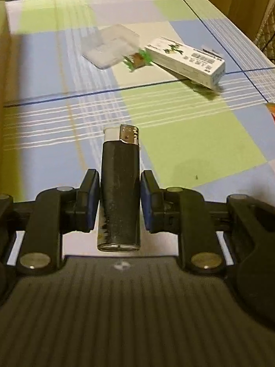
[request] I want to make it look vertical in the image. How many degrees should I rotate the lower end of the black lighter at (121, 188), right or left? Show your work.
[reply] Ends: lower (119, 252); upper (123, 124)
Result: Turn it 1 degree right.
